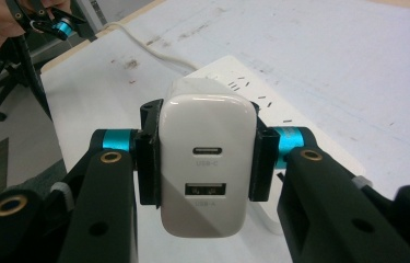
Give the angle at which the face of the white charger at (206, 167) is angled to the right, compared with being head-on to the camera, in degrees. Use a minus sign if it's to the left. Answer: 4
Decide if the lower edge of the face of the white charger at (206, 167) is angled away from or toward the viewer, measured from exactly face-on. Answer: Away from the viewer.
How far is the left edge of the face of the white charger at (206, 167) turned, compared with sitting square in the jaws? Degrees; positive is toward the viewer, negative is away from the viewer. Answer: -3
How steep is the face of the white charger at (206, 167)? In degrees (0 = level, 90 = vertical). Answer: 55 degrees.
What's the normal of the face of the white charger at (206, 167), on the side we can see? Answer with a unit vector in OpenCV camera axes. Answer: (0.07, 0.25, -0.97)
